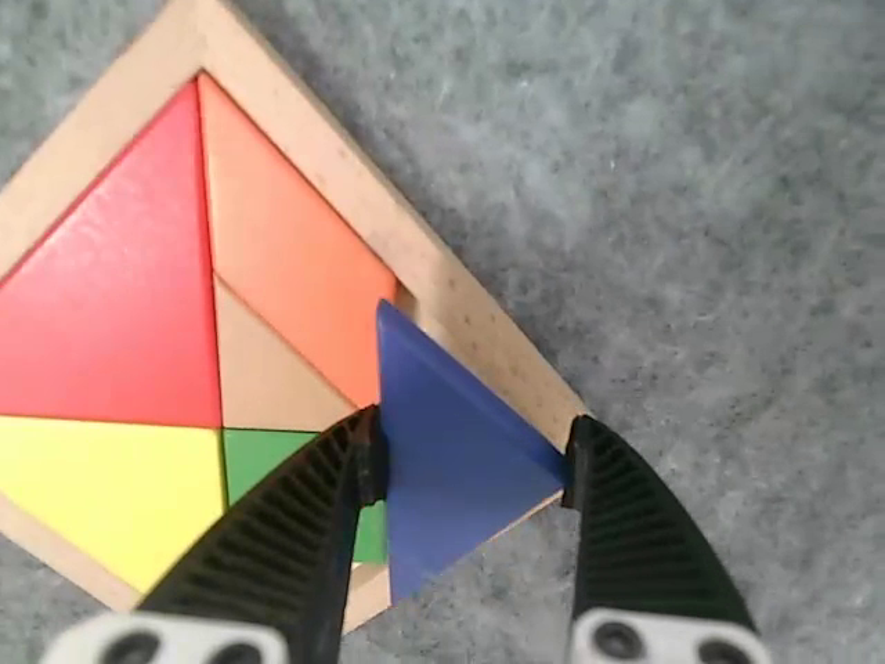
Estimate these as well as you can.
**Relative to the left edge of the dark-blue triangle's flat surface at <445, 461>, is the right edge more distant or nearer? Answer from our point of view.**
nearer

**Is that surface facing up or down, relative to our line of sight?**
down

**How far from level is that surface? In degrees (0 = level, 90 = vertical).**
18°

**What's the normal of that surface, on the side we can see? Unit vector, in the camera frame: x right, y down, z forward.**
x=-0.28, y=0.51, z=-0.81

